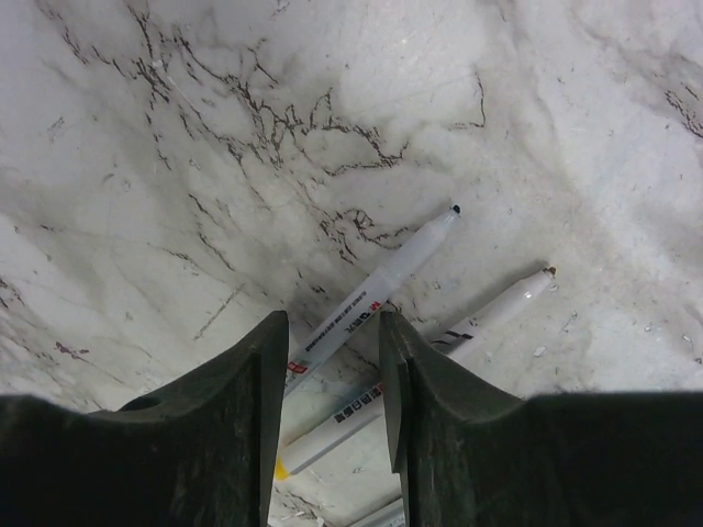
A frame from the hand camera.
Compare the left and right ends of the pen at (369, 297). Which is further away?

Left.

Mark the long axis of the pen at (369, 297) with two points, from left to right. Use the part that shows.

(277, 387) and (459, 207)

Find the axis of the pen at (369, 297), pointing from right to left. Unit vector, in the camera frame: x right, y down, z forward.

x=-0.68, y=0.70, z=0.24

